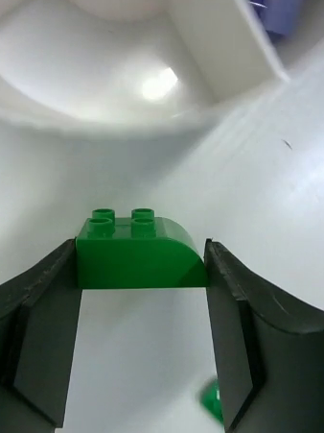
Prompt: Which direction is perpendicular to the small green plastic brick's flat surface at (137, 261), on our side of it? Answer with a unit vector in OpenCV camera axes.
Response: [-0.01, 0.22, -0.97]

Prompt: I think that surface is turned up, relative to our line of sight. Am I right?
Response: No

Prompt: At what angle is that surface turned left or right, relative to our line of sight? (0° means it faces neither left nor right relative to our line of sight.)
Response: 4 deg left

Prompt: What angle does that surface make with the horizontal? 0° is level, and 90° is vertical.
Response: 3 deg

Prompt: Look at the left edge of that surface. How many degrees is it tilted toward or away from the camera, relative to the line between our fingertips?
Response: 1 deg away from the camera

